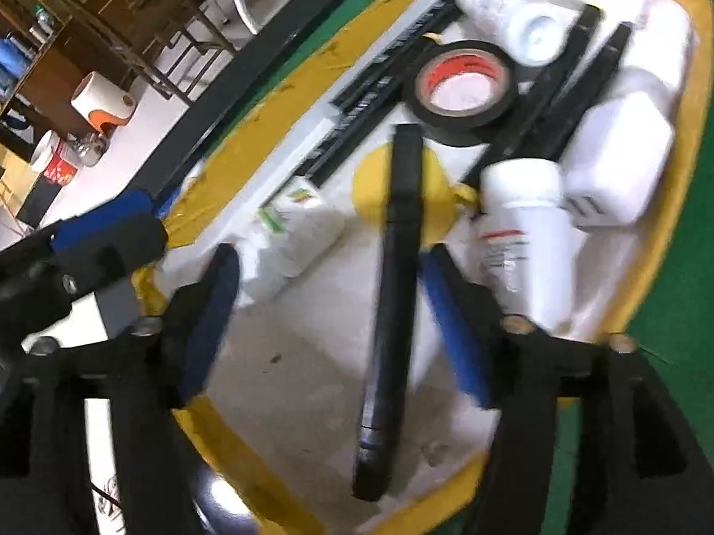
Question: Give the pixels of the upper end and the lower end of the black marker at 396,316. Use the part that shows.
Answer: 407,123 and 370,502

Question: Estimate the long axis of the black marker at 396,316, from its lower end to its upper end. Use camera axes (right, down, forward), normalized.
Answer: (0.09, -0.99, 0.08)

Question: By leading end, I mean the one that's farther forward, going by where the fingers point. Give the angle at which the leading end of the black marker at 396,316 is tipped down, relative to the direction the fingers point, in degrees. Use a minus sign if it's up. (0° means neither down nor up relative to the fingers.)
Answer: -53

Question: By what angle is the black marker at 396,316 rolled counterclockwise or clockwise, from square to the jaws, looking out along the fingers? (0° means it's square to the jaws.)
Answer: 7° clockwise

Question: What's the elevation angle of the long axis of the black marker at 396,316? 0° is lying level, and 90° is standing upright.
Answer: 10°

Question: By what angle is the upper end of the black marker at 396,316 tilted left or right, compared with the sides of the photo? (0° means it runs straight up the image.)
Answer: 6° right

